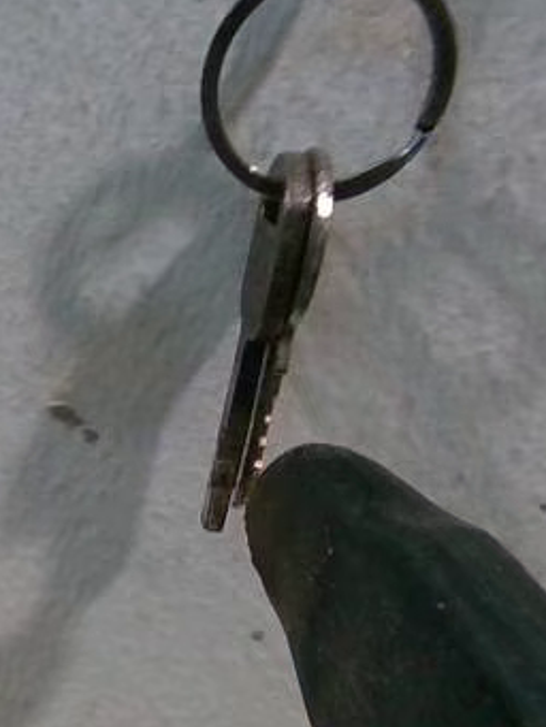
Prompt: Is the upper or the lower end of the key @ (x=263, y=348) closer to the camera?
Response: The upper end

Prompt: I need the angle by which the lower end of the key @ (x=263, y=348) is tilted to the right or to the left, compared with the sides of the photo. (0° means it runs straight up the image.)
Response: To the left by 14 degrees

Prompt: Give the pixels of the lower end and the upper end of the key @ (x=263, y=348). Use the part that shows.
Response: (x=216, y=532) and (x=312, y=149)

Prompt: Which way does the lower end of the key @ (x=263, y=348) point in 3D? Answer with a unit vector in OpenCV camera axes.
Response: [-0.20, 0.86, 0.47]

